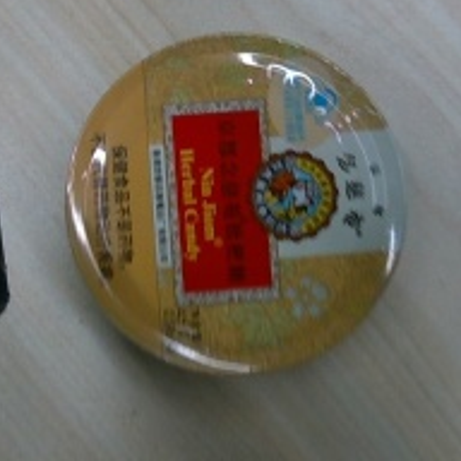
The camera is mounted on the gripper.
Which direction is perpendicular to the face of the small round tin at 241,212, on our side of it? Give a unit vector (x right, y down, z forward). (0.05, 0.04, -1.00)
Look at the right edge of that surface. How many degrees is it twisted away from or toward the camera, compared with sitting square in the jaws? 0 deg
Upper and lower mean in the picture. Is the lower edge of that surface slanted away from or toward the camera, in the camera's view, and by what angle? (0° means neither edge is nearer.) 0 deg
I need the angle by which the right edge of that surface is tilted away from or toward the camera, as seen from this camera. Away by 4 deg
